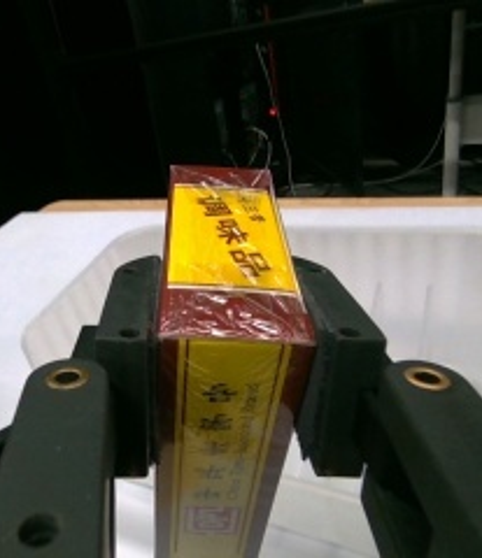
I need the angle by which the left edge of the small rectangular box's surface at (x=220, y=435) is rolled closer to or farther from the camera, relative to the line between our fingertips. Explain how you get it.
Normal (right, down, forward): (0.13, 0.54, -0.83)
Line between the fingertips: (0.99, 0.01, 0.14)
Result: 1° closer to the camera
